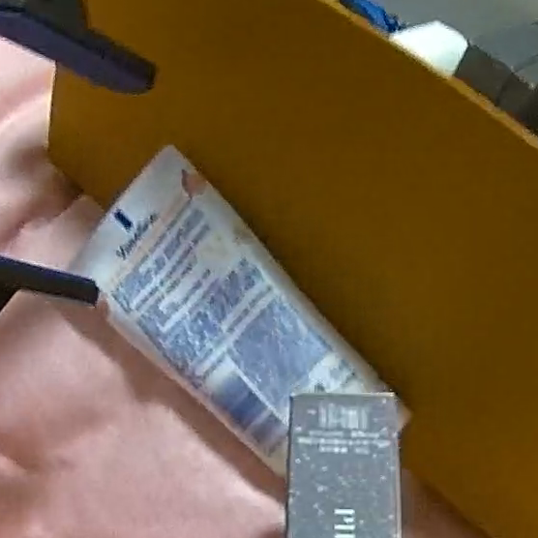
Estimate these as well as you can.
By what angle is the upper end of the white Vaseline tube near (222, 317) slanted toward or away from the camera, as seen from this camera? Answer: 6 deg away from the camera
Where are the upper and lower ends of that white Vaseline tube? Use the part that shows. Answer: (108, 198) and (337, 435)
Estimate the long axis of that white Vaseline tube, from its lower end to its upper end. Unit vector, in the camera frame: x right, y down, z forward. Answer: x=-0.69, y=-0.71, z=0.10
